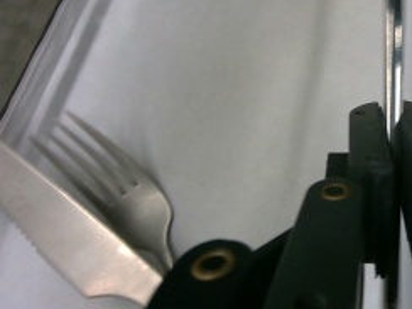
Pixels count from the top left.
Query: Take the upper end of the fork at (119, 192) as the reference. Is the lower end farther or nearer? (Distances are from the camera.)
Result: nearer
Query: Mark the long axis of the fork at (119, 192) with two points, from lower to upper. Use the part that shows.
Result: (179, 259) and (55, 118)
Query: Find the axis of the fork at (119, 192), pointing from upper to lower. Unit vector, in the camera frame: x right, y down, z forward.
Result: x=0.61, y=0.63, z=-0.49
